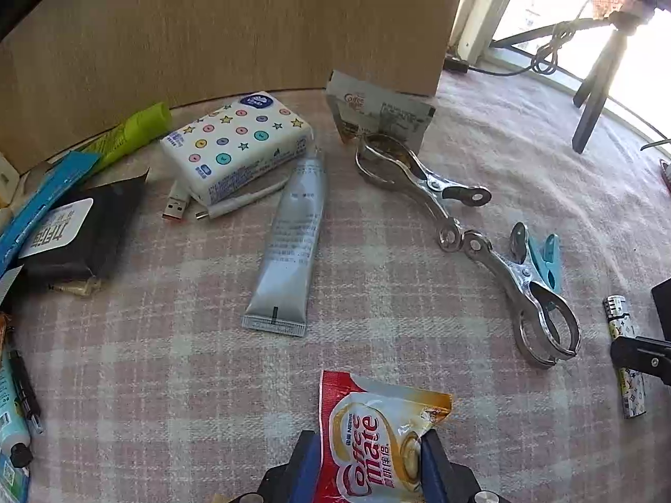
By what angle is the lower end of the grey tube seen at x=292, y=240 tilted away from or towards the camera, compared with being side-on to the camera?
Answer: Towards by 31°.
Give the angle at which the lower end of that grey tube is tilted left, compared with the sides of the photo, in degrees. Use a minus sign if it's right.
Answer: 13
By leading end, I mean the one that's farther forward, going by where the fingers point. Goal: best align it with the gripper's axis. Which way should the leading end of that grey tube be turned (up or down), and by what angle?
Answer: Turn it down by 64°.
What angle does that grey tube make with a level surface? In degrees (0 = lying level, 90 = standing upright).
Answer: 3°.
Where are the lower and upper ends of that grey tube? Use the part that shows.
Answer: x=274, y=332 and x=317, y=149
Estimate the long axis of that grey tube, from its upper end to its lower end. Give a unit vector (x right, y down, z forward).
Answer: (-0.14, 0.88, -0.46)
